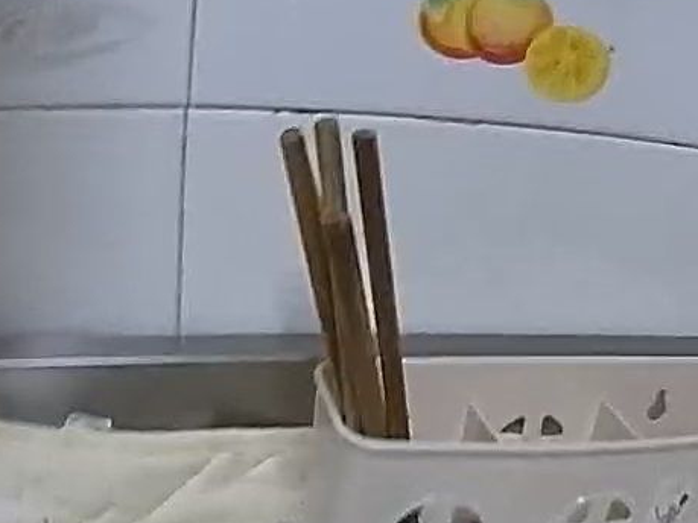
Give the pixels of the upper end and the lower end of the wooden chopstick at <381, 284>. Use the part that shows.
<363, 129> and <398, 439>
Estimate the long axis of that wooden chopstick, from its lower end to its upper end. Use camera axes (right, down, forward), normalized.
(-0.12, -0.87, -0.49)
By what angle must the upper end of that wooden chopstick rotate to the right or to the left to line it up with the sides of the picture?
Turn it 6° right.
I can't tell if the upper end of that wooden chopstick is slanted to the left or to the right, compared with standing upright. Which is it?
Left.
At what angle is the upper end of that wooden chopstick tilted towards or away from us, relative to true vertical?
11° towards.
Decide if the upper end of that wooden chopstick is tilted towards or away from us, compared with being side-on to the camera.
Towards.
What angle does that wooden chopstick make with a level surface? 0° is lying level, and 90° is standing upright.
74°.
